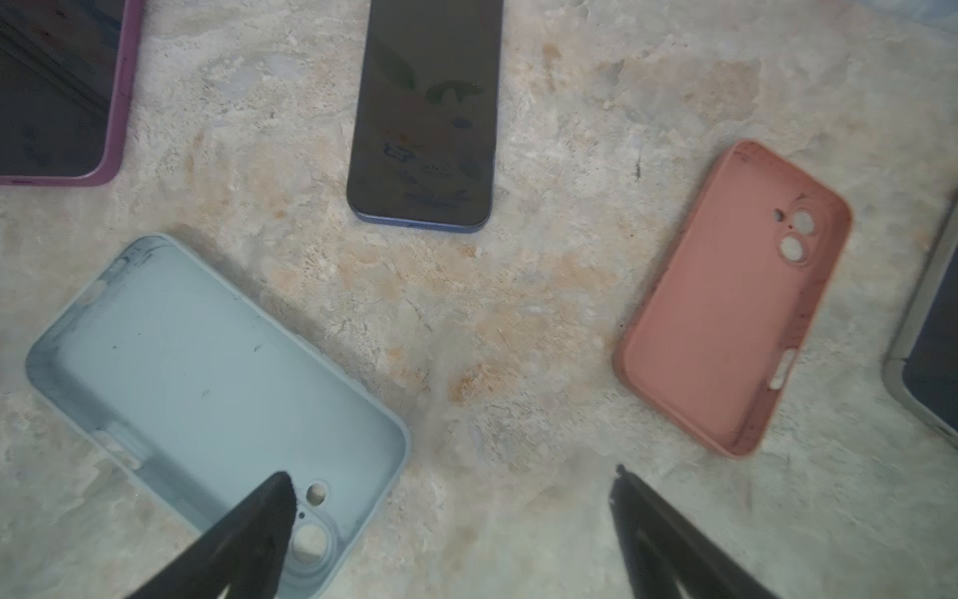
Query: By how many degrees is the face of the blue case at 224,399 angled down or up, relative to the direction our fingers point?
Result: 37 degrees up
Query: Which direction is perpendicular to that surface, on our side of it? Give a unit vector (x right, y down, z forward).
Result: x=0.16, y=-0.18, z=-0.97
